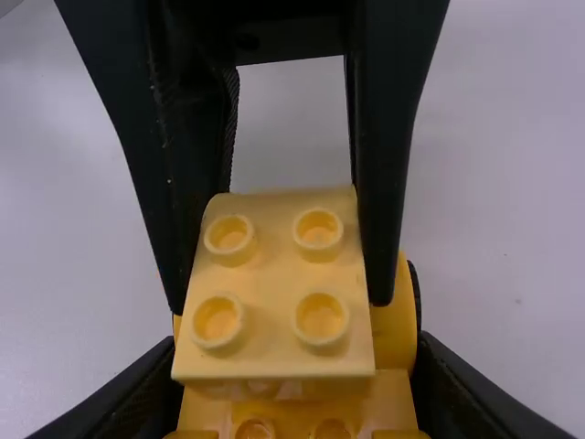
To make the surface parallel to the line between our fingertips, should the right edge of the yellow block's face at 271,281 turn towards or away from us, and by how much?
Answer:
turn it 6 deg away from us
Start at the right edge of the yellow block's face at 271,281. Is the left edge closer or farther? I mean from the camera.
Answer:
farther
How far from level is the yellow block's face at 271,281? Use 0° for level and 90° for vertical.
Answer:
8 deg
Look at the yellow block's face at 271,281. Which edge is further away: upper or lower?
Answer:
the upper edge
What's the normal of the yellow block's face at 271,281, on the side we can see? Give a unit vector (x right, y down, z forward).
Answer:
(-0.11, -0.50, -0.86)
